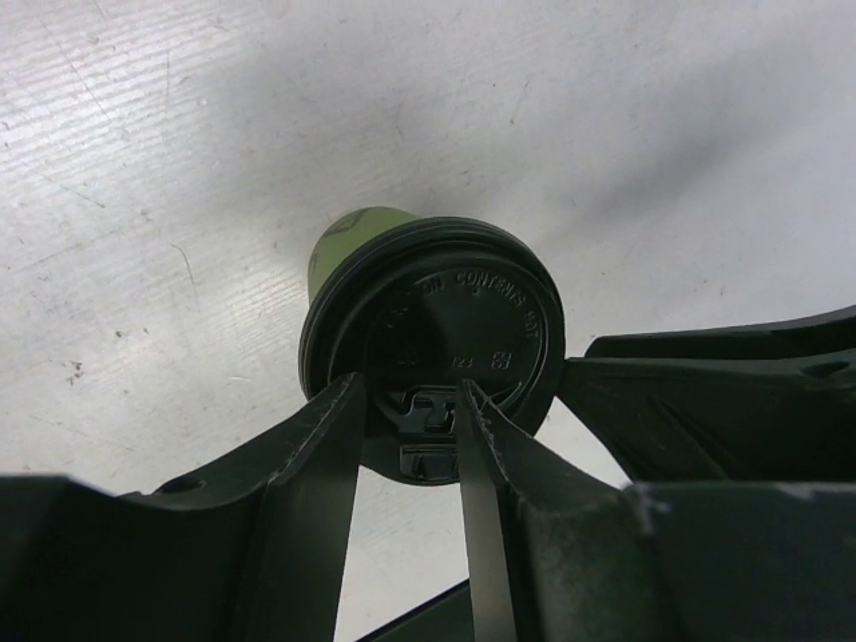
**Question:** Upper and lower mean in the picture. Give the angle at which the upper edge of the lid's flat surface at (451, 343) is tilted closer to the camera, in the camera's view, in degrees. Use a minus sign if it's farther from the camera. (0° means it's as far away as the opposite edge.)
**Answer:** 22

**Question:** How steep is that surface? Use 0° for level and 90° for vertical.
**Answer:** 4 deg.

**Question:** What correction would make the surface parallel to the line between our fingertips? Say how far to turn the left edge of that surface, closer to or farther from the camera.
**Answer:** Turn it 18 deg farther from the camera.

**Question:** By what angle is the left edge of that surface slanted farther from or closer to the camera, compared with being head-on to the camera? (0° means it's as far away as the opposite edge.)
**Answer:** 21 deg closer to the camera.

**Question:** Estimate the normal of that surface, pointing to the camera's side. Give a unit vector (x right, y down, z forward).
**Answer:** x=0.30, y=0.32, z=-0.90

